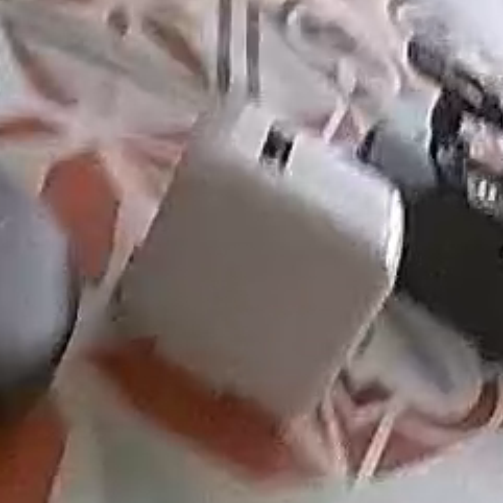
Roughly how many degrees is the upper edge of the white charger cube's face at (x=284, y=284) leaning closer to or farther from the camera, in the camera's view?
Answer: Closer to the camera by 31°
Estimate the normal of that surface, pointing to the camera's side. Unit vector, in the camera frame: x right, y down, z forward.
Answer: x=-0.16, y=0.50, z=-0.85
